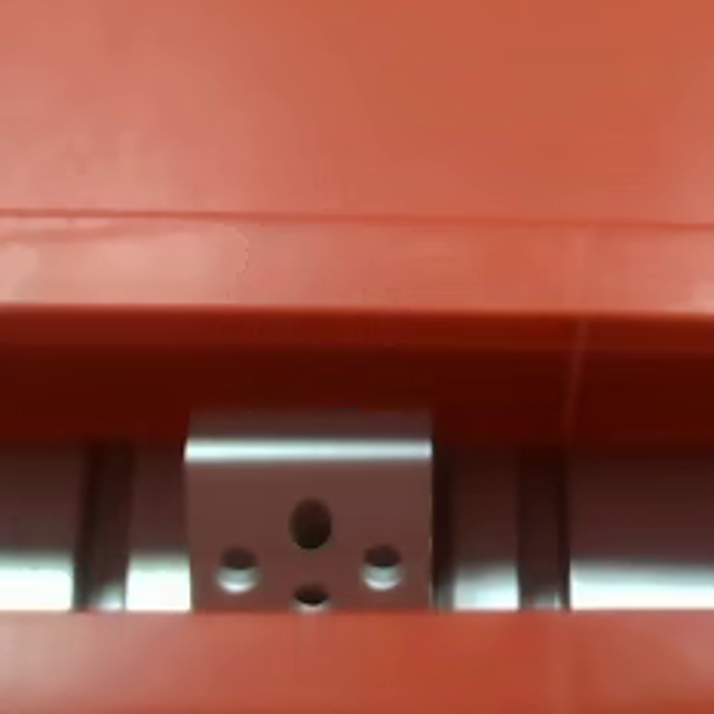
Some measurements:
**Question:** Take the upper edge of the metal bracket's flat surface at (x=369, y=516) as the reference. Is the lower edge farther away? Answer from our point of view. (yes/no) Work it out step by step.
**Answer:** Normal (right, down, forward): [-0.06, 0.49, -0.87]
Result: yes

